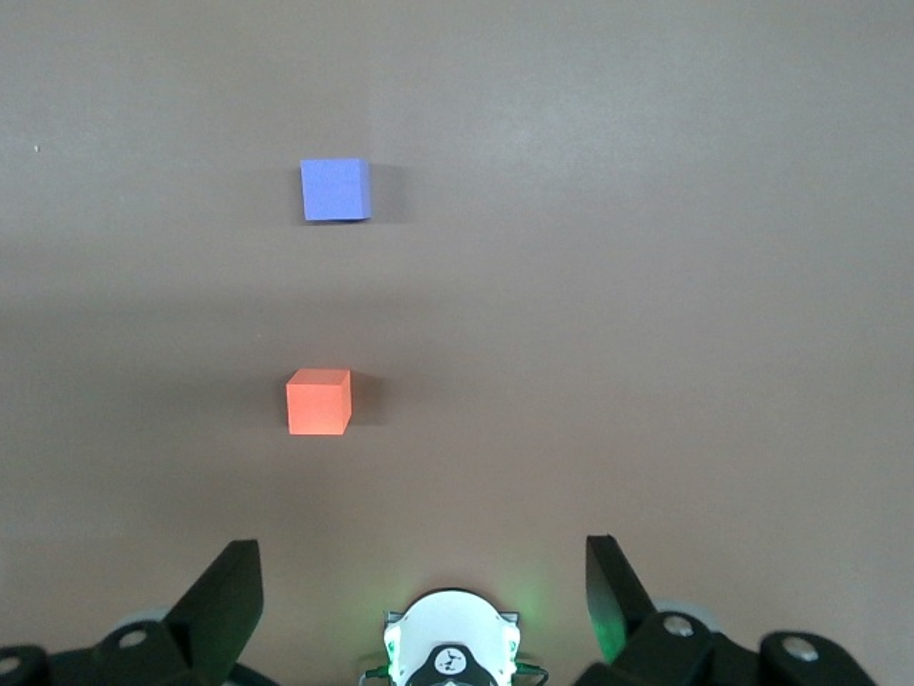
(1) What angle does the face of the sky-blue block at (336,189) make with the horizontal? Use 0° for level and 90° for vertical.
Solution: 3°
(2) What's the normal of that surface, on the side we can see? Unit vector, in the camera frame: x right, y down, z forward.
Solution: x=0.00, y=0.20, z=-0.98
